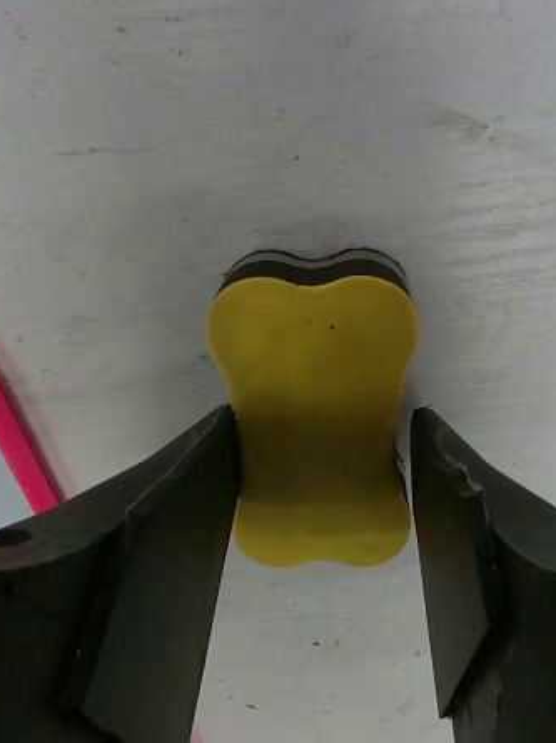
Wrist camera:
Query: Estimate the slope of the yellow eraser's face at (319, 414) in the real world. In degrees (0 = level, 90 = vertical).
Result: 2°
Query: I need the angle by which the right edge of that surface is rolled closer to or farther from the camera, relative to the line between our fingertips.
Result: farther by 1°
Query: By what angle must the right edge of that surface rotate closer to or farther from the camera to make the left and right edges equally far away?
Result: turn it farther from the camera by 2°
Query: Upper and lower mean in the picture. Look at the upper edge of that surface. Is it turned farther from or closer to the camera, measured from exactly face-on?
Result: closer
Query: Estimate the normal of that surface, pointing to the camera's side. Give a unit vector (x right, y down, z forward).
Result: x=-0.09, y=0.46, z=-0.88
